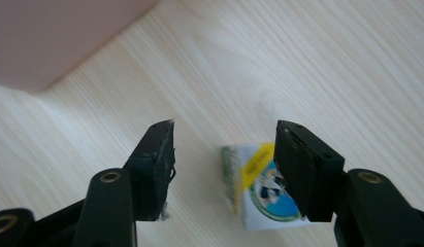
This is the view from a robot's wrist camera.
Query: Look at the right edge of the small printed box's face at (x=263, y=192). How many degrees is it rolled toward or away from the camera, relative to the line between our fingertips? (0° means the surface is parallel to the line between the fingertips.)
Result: 1° toward
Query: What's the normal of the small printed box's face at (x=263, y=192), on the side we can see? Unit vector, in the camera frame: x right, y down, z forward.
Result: x=0.01, y=-0.16, z=-0.99
